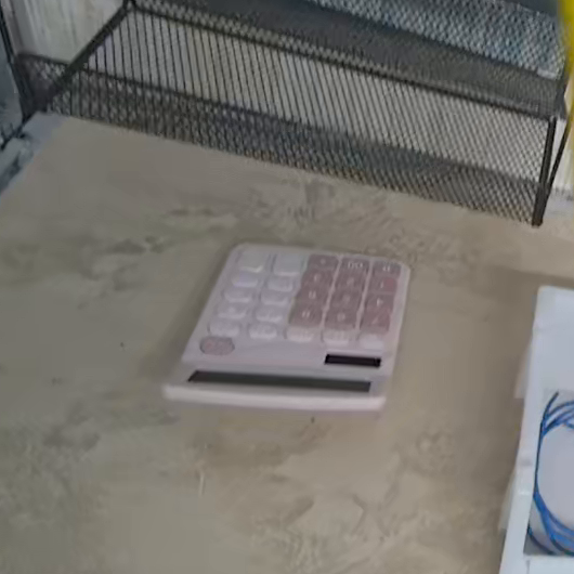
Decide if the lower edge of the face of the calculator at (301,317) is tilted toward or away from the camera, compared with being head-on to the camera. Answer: Toward.
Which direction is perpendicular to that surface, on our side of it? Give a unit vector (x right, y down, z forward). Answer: x=0.01, y=-0.74, z=-0.67
